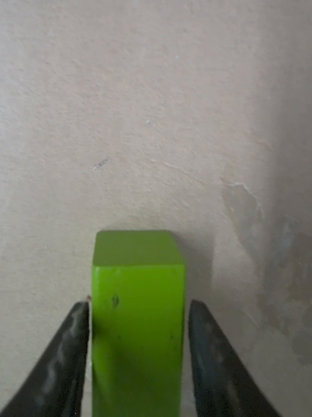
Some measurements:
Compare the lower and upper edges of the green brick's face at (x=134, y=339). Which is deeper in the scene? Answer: Lower
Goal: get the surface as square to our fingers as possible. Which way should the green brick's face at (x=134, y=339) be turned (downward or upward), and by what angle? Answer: Turn it 21 deg down
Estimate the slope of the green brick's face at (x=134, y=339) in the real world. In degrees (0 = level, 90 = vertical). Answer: 2 deg
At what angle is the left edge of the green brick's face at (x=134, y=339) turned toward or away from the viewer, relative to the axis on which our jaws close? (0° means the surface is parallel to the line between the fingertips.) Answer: 4 deg toward
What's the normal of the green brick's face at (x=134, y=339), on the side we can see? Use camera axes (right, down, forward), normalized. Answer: x=0.15, y=0.24, z=-0.96
